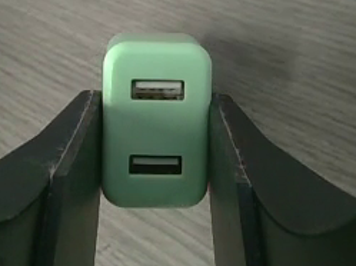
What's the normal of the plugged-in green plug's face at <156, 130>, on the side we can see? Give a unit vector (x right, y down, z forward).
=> [0.10, 0.22, -0.97]
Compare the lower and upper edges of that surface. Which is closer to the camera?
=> The upper edge
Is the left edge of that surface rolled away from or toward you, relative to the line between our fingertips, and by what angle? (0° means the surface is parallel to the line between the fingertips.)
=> Toward me by 5°
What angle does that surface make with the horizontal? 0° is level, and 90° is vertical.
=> 41°
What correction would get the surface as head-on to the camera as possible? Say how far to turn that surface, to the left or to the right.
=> Turn it to the left by 4°
